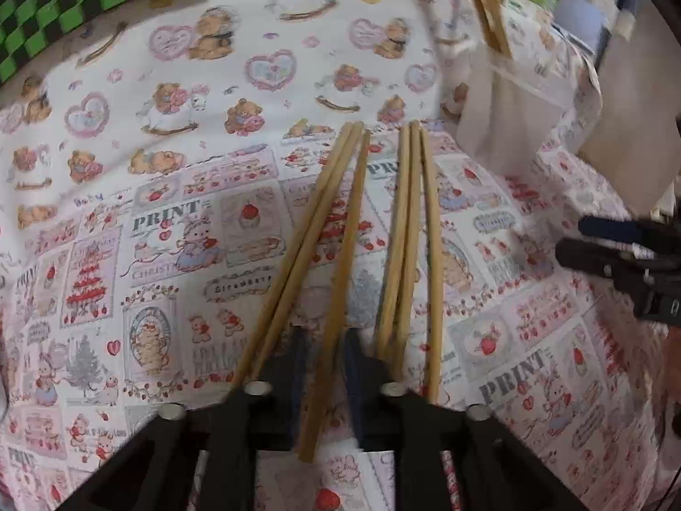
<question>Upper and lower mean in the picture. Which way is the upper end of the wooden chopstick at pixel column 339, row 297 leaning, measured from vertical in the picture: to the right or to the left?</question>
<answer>to the right</answer>
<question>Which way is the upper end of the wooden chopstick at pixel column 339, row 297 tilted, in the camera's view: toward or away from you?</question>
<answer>away from me</answer>
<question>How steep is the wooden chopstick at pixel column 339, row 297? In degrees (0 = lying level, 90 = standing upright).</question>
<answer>0 deg</answer>
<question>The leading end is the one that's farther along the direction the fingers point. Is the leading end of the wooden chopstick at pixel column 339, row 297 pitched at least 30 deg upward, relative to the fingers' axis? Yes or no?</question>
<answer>yes</answer>
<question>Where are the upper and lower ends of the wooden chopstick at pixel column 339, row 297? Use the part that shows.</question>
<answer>column 366, row 130 and column 305, row 462</answer>
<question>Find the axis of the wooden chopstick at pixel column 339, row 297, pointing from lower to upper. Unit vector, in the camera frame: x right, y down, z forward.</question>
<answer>x=0.15, y=-0.82, z=0.55</answer>
